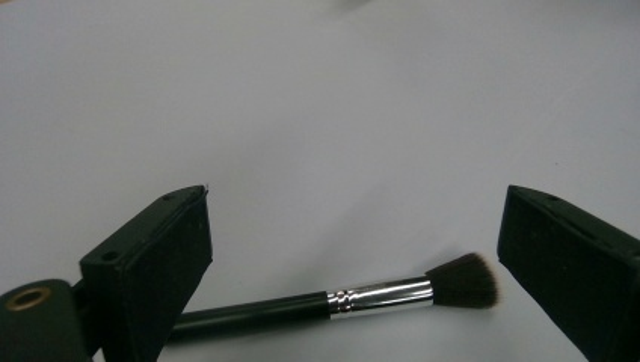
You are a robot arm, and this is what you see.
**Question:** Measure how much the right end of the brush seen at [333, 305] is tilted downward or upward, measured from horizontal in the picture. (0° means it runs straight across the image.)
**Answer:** Upward by 9°.

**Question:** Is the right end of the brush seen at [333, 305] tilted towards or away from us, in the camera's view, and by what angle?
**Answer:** Away from us by 4°.

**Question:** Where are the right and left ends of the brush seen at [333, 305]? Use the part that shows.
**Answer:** [494, 279] and [169, 329]

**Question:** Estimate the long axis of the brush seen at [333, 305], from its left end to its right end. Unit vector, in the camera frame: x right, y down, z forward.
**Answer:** (0.99, -0.13, 0.06)

